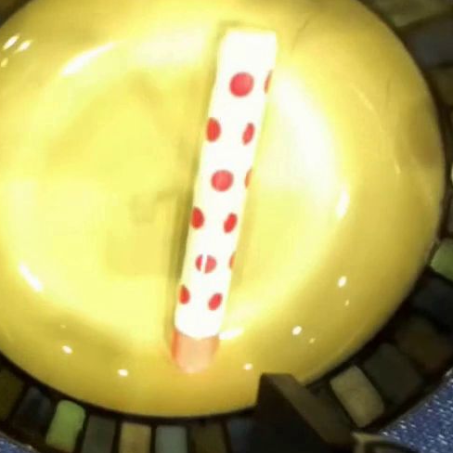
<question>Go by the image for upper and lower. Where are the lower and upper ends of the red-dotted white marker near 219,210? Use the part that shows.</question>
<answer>191,372 and 251,30</answer>
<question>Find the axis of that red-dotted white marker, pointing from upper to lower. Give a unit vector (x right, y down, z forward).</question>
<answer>[-0.14, 0.93, 0.34]</answer>
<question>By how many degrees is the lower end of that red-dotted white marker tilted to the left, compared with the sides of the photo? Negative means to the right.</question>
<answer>10</answer>
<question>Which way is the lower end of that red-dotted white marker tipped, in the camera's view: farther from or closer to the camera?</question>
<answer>Farther</answer>
